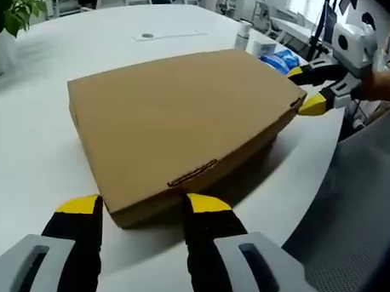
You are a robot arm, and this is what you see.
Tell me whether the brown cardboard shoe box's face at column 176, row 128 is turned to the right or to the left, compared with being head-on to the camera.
to the right
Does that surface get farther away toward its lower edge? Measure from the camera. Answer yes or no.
no
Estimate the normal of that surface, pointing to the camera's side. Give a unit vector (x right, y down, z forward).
x=0.22, y=-0.59, z=-0.77
